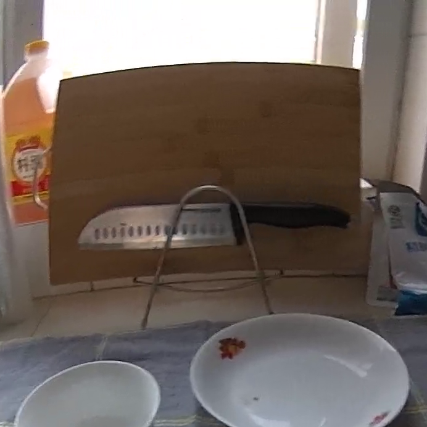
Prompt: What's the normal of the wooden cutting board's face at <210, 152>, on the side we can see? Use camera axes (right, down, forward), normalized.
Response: [-0.03, -0.12, -0.99]

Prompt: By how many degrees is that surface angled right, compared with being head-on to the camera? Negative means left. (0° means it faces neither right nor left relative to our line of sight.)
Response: -2

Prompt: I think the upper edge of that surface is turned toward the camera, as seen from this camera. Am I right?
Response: nope

